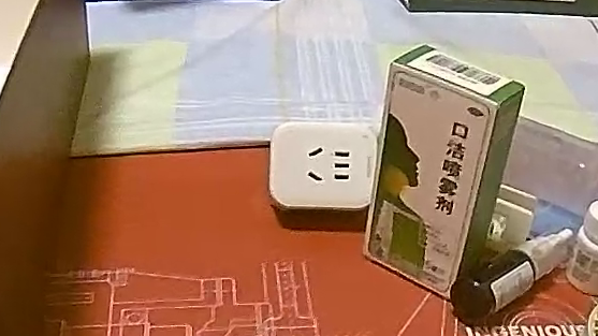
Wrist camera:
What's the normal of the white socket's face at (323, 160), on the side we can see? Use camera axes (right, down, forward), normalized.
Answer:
[0.04, -0.16, -0.99]
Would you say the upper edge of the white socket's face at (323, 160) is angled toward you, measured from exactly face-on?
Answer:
nope
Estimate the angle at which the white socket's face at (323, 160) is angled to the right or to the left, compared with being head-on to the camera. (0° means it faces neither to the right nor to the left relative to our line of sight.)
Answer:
4° right
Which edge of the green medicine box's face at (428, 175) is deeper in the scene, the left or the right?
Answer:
left
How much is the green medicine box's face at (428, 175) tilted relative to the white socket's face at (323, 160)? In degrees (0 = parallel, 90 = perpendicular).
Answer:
53°
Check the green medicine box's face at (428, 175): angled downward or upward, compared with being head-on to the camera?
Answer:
down
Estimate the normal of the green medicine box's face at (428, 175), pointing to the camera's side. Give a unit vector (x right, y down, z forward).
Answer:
[-0.61, 0.37, -0.70]
